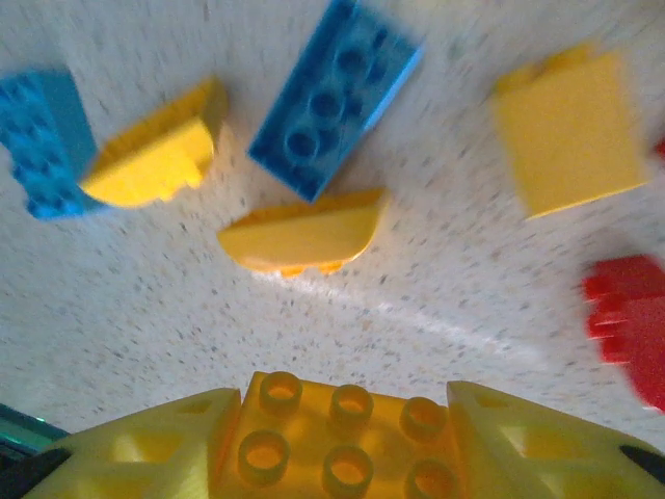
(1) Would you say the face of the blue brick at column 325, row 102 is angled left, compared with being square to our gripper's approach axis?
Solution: Yes
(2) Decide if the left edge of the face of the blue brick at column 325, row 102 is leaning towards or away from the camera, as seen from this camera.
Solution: Away
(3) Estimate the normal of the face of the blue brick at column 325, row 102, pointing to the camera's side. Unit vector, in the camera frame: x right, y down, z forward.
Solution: x=-0.31, y=0.33, z=-0.89
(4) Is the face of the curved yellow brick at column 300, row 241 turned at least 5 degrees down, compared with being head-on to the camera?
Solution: Yes
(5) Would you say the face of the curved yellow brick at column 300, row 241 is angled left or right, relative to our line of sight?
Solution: Left
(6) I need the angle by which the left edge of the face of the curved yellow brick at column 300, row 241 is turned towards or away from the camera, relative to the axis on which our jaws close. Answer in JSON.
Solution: {"direction": "away", "degrees": 15}
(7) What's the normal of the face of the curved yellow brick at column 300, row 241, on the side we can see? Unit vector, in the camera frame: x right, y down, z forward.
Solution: x=-0.27, y=0.34, z=-0.90
